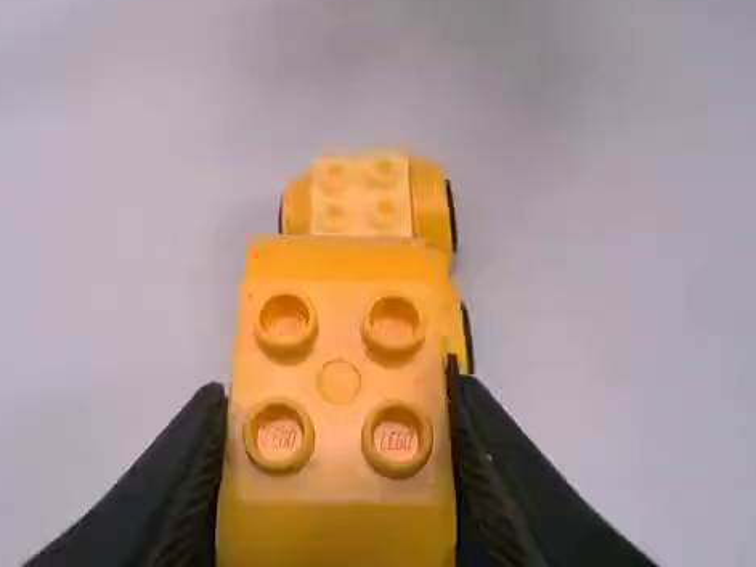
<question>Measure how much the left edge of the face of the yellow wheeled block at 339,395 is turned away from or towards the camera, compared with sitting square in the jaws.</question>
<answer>2 degrees away from the camera</answer>
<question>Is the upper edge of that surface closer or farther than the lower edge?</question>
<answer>farther</answer>
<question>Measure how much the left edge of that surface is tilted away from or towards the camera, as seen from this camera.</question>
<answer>3 degrees away from the camera</answer>
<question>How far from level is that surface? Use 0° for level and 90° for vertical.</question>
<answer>8 degrees</answer>
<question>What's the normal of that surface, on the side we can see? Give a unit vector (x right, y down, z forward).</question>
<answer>x=0.01, y=-0.41, z=-0.91</answer>
